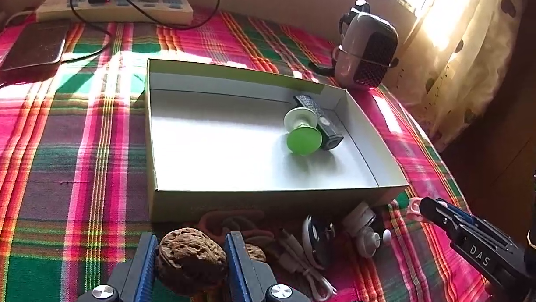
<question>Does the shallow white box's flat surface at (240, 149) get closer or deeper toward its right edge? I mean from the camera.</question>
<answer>deeper</answer>
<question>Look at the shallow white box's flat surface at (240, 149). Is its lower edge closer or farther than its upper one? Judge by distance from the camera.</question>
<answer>closer</answer>
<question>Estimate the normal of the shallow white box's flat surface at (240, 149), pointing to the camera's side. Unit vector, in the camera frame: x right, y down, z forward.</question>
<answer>(0.39, -0.66, -0.64)</answer>
